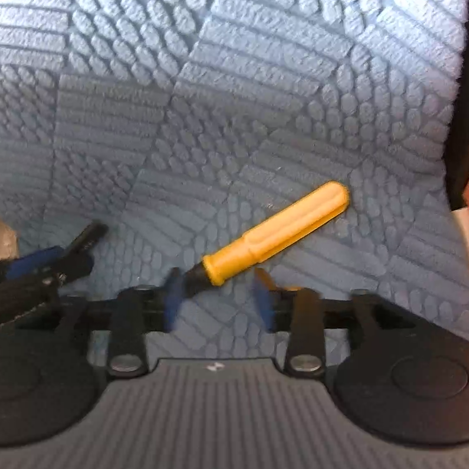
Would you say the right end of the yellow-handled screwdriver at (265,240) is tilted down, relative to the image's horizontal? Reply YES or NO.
NO
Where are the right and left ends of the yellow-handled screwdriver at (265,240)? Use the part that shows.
(346,187) and (183,289)
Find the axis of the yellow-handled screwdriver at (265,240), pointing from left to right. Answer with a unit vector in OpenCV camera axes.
x=0.85, y=-0.53, z=-0.06
